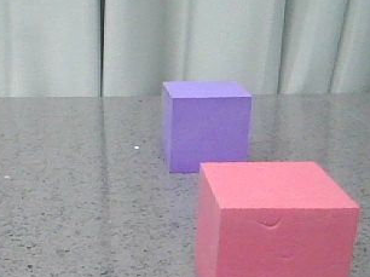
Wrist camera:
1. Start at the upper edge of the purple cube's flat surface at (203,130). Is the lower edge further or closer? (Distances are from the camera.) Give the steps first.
Normal (right, down, forward): (0.15, 0.30, -0.94)
Result: Further.
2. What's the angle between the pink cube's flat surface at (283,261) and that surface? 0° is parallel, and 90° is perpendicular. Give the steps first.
Normal (right, down, forward): (0.10, 0.30, -0.95)
Other normal: (0.15, 0.30, -0.94)
Result: 3 degrees.
